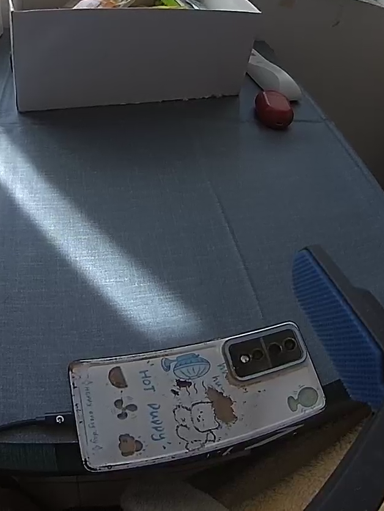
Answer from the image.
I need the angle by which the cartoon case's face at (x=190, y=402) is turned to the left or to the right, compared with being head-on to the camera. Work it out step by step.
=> Normal (right, down, forward): x=0.22, y=-0.53, z=-0.82
Result: 14° to the right
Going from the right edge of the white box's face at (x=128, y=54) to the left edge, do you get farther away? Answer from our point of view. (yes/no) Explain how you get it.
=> Normal (right, down, forward): x=0.37, y=0.81, z=-0.45
Result: no
